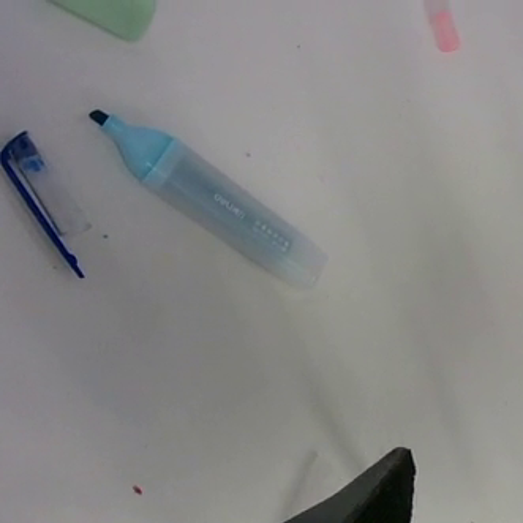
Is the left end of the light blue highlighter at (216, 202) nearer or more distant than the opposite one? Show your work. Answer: Ends: left (91, 114); right (319, 276)
Axis, right to left (right, down, forward): [-0.78, -0.55, -0.29]
Result: Nearer.
